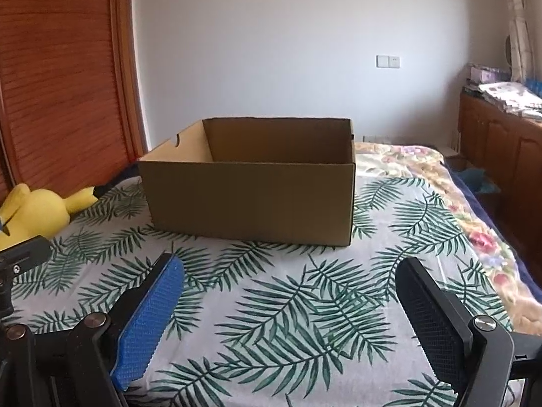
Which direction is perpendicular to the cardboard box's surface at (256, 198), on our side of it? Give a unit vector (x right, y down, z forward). [-0.21, 0.52, -0.83]
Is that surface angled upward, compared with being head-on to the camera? No
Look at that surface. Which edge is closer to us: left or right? Right
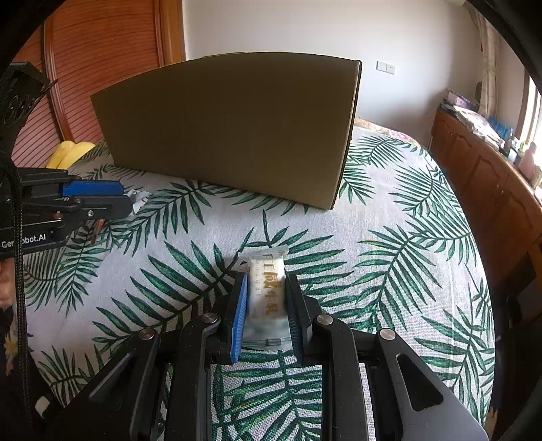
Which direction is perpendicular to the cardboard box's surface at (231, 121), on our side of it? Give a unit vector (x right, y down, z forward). [-0.33, 0.71, -0.62]
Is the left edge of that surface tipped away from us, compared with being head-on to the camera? Yes
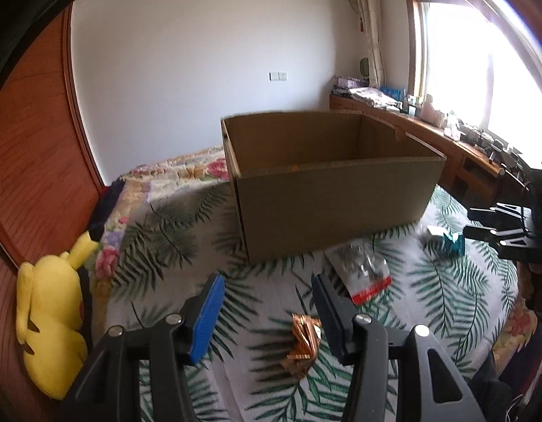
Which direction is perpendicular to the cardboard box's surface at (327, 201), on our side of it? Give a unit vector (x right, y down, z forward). [0.26, 0.63, -0.73]
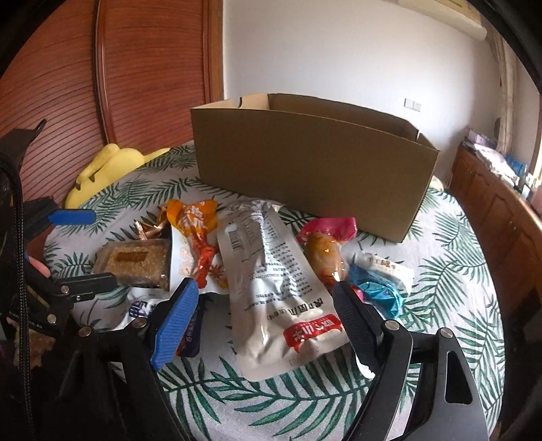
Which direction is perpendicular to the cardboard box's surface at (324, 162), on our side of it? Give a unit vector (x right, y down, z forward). [-0.44, 0.59, -0.68]
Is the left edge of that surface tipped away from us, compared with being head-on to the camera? Yes
